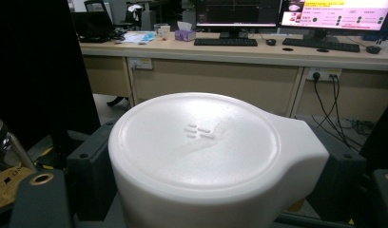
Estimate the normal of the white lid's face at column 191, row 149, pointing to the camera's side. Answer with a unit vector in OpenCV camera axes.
(0.02, -0.82, -0.57)
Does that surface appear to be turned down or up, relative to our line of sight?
Up.
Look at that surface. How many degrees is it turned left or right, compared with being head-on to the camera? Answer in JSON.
{"direction": "right", "degrees": 1}
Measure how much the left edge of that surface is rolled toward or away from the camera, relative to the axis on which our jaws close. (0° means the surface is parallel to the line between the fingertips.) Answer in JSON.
{"direction": "none", "degrees": 0}
